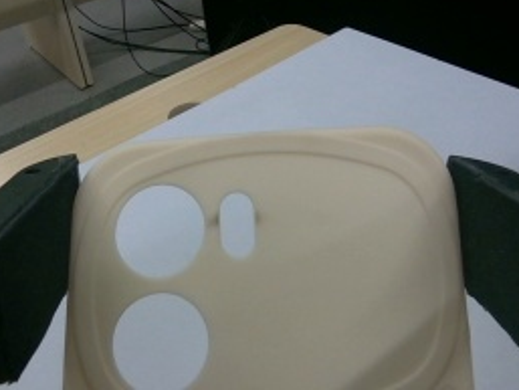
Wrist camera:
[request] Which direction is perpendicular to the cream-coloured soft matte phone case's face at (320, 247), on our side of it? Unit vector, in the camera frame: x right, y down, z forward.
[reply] [0.04, 0.03, -1.00]
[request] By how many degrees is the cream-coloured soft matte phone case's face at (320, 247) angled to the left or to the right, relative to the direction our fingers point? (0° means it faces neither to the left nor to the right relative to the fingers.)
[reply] Left by 2°
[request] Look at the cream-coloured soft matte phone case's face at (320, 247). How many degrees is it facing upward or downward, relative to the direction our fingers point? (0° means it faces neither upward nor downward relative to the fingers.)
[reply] Up by 22°
